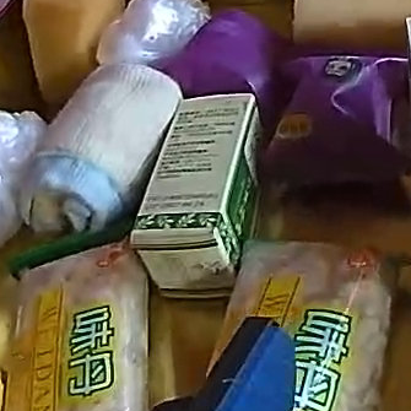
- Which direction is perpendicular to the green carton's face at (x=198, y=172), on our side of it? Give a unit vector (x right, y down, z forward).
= x=-0.28, y=-0.69, z=-0.67
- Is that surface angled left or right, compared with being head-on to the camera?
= Left.
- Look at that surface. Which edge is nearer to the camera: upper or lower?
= Lower.
